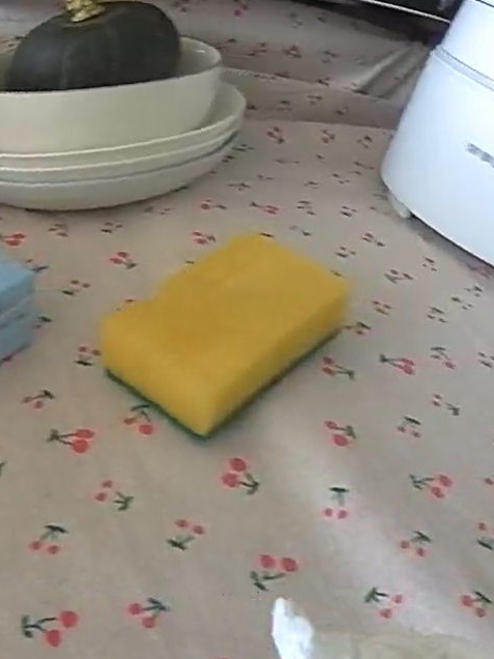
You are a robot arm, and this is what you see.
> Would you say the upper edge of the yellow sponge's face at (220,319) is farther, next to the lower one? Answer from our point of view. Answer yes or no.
yes
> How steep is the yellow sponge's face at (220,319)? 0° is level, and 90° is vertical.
10°
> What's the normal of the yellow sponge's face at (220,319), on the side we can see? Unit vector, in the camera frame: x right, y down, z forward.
x=0.06, y=-0.72, z=-0.70
